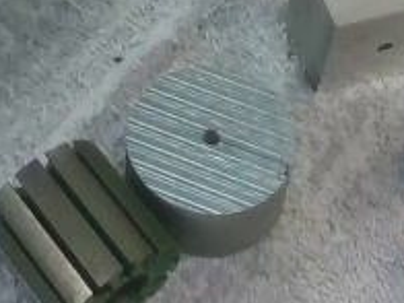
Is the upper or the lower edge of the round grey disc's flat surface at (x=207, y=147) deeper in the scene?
the upper edge

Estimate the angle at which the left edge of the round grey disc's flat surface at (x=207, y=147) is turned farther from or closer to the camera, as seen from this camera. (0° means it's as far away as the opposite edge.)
7 degrees closer to the camera

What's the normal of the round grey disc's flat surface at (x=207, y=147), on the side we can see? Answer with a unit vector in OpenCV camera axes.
x=0.11, y=-0.48, z=-0.87

